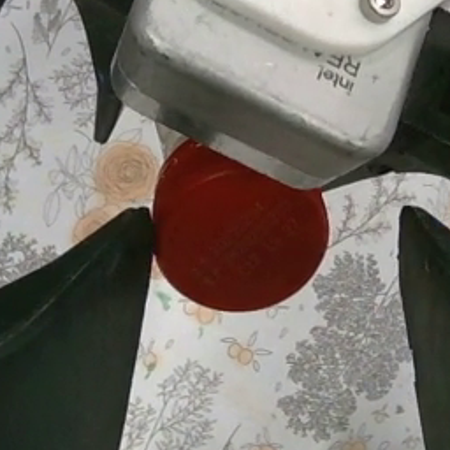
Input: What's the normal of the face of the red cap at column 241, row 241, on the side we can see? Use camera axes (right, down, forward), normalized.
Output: (-0.03, 0.53, -0.85)
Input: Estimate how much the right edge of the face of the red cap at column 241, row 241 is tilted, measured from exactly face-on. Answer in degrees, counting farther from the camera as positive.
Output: 0
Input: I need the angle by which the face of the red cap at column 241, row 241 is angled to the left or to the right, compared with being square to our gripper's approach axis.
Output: Right by 3 degrees.
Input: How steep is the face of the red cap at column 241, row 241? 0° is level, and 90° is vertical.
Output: 33 degrees.
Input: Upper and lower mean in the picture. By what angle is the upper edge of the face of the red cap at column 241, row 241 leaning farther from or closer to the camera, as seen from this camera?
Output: Closer by 33 degrees.
